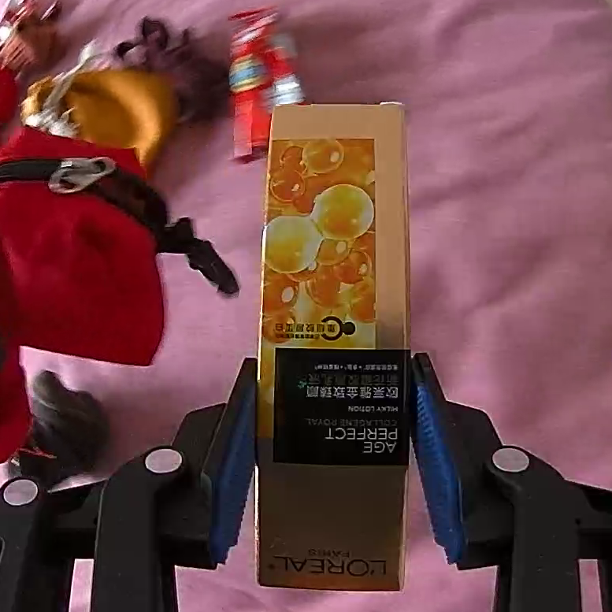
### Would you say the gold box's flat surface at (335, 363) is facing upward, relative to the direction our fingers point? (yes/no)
Yes.

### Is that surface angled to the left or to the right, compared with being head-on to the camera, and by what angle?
4 degrees left.

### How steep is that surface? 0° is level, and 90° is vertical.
10 degrees.

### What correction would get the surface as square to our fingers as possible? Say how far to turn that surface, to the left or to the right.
Turn it 6 degrees right.

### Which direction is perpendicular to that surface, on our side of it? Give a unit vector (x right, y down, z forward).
(-0.14, -0.13, -0.98)

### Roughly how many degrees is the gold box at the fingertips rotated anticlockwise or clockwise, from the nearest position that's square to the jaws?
0 degrees.

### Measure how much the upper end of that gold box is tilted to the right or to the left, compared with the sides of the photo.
0 degrees.

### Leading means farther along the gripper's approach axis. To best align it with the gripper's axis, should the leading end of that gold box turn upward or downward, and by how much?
Turn it 61 degrees down.

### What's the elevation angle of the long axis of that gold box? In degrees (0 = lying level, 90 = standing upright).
0 degrees.

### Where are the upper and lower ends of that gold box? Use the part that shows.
(334, 102) and (336, 590)

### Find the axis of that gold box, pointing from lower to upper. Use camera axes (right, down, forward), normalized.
(0.01, -0.99, 0.13)

